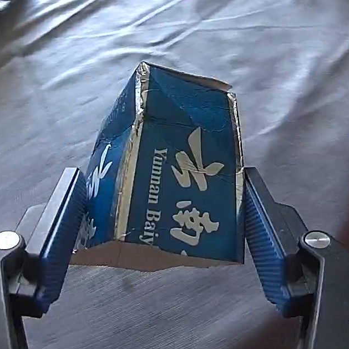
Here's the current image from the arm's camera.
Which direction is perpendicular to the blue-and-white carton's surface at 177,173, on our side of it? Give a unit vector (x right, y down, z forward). (0.28, -0.35, -0.90)
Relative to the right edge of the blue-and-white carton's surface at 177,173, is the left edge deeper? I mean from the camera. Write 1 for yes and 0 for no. 0
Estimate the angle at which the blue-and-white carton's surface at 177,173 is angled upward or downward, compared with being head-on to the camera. 22° up
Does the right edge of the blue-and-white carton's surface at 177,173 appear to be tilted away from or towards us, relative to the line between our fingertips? away
